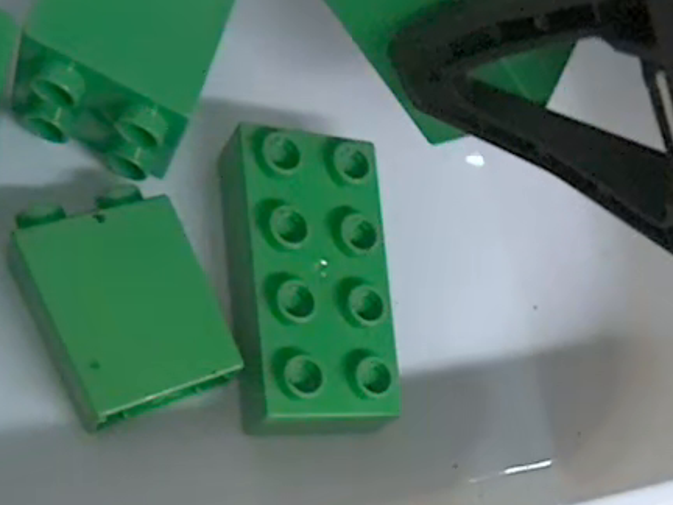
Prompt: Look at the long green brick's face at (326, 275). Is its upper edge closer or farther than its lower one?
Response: Farther

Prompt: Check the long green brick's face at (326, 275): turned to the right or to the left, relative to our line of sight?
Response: Right

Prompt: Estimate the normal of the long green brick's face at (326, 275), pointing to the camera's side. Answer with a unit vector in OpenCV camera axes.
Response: x=0.32, y=-0.35, z=-0.88

